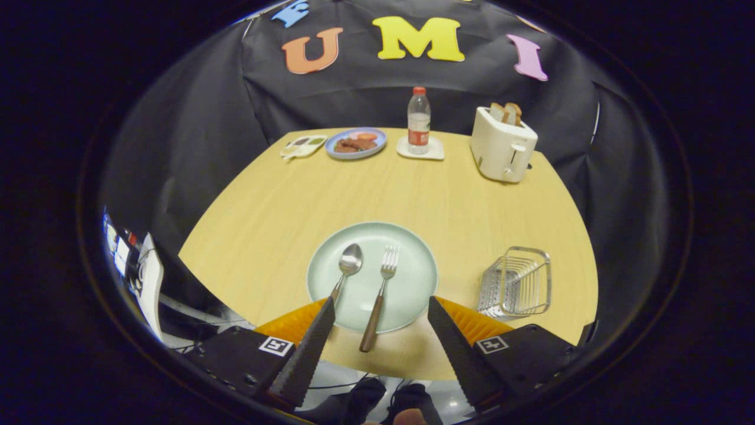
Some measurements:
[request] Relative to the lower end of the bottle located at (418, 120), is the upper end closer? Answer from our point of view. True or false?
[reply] true
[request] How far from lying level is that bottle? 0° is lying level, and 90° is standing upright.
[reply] 88°
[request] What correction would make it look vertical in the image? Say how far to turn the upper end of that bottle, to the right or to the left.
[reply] turn it left by 1°
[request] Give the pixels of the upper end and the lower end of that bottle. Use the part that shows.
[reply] (418, 86) and (417, 154)
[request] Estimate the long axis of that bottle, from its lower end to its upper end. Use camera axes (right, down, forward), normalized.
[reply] (-0.09, -0.66, -0.74)
